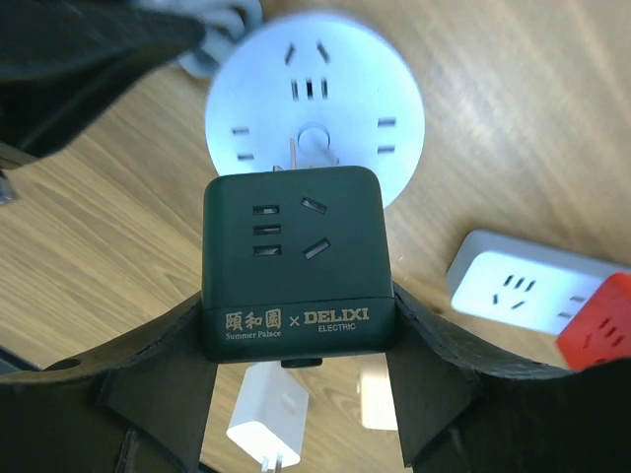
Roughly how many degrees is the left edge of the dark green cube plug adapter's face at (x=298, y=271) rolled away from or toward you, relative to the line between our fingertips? away from me by 1 degree
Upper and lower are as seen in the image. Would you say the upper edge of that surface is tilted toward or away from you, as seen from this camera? away from me
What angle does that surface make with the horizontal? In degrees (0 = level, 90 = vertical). 47 degrees
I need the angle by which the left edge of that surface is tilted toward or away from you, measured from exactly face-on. away from me by 4 degrees
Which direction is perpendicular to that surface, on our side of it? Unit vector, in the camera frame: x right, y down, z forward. (-0.03, -0.27, -0.96)
